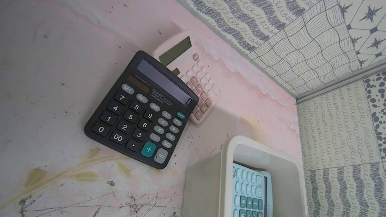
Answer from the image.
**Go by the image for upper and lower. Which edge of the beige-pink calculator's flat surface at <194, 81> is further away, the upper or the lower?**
Upper

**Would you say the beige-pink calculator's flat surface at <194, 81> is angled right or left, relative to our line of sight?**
Right

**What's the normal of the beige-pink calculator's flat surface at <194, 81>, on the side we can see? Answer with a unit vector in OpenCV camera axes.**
[0.61, -0.24, -0.75]

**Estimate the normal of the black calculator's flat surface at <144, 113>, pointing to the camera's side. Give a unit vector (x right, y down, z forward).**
[0.49, -0.24, -0.84]

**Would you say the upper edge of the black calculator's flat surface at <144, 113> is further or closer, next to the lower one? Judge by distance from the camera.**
Further

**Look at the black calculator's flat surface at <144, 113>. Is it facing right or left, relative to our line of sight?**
Right

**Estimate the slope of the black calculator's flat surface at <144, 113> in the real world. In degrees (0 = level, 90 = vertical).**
7 degrees

